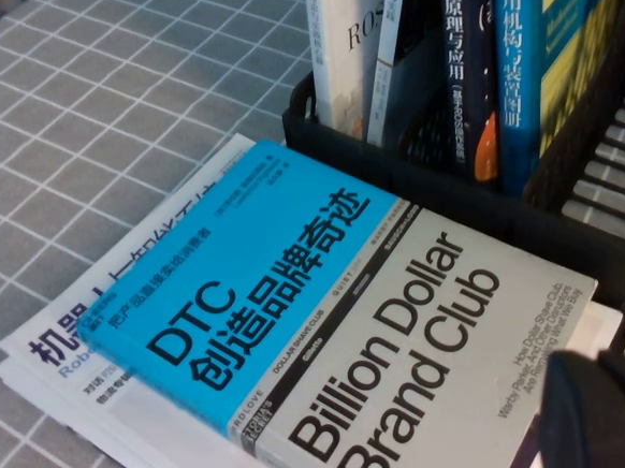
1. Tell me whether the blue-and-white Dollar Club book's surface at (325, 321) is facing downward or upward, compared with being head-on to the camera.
Up.
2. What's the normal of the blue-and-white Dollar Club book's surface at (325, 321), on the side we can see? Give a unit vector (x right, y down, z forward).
[-0.07, -0.61, -0.79]
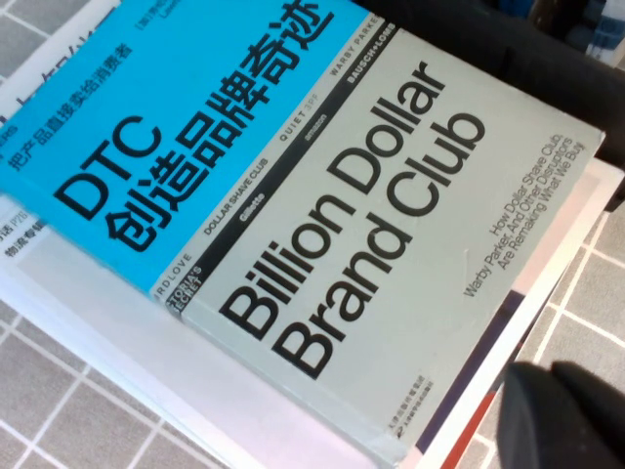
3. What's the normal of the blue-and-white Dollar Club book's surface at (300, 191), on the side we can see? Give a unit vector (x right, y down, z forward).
[-0.03, -0.35, -0.93]
